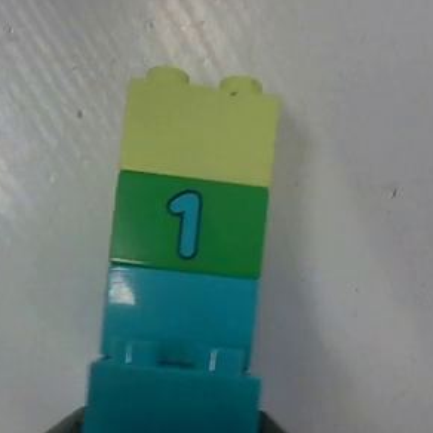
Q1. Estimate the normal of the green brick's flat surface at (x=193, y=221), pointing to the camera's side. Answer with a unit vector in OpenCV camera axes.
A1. (0.07, -0.08, -0.99)

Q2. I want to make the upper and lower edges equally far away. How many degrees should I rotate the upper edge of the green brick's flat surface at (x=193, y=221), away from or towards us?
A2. Turn it 4° towards us

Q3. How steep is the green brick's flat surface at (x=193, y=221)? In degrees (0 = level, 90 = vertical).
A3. 9°

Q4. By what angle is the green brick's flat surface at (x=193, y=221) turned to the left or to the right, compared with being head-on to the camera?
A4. 2° to the right

